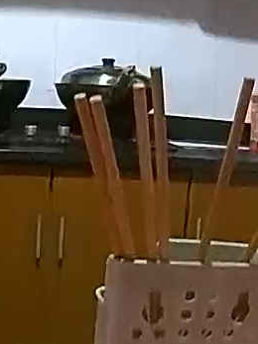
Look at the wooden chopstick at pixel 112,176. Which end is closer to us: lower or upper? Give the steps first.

Ends: upper 94,95; lower 130,258
Axis, lower to upper (right, down, forward): x=-0.16, y=-0.82, z=-0.56
Result: upper

